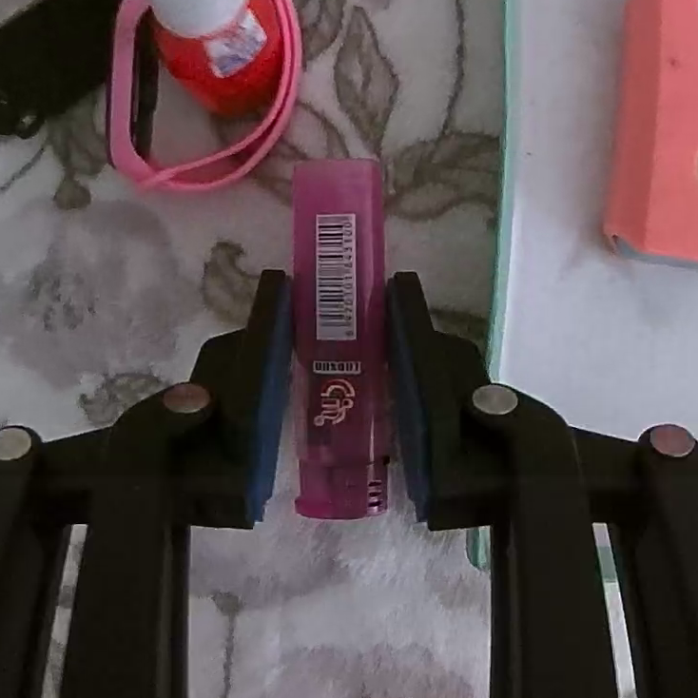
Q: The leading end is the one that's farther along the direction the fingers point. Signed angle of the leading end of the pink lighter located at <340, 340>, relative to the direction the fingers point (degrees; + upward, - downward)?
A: 62
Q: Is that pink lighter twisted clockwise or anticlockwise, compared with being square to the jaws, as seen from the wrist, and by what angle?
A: 4° anticlockwise.
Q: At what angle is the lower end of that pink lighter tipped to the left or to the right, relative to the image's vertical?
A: 3° right.
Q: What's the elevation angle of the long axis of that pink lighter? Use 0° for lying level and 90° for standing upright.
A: 3°.
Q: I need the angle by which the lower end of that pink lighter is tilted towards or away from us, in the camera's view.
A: 8° away.
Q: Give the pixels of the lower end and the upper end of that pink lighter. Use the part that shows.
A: <350, 518> and <331, 160>
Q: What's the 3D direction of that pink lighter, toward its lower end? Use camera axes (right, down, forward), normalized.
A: x=0.05, y=0.99, z=0.14
